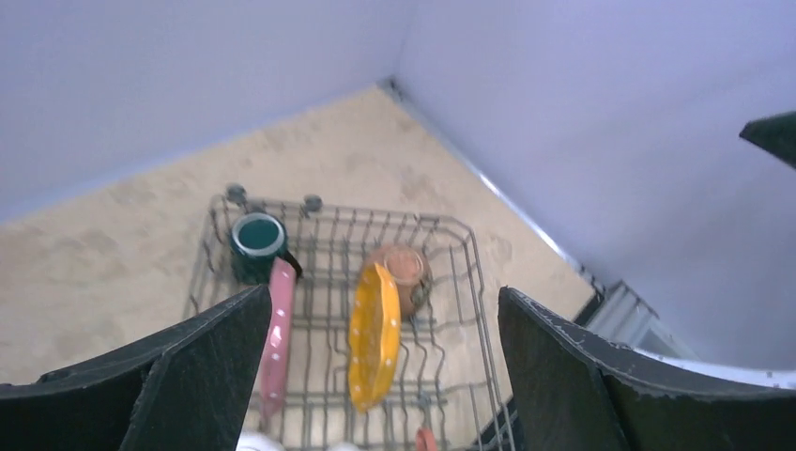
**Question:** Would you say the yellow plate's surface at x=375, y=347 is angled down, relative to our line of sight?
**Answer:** nope

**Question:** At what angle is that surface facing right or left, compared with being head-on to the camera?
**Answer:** 74 degrees left

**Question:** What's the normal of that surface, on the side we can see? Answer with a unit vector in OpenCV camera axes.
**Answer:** x=-0.94, y=-0.15, z=-0.29

